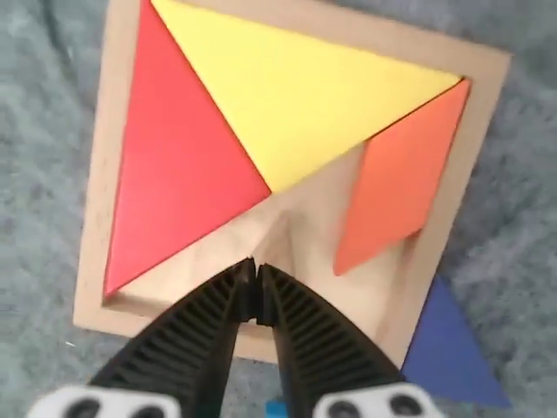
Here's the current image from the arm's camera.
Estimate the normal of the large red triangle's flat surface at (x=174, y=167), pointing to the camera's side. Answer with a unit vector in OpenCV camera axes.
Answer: x=0.01, y=0.26, z=-0.97
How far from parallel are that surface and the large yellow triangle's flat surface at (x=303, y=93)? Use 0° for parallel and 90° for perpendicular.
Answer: 2 degrees
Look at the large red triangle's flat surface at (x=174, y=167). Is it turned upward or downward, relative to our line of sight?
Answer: down
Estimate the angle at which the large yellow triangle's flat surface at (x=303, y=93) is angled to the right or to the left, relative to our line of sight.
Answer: 6 degrees right
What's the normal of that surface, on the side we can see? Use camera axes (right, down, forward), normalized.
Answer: x=0.05, y=0.28, z=-0.96
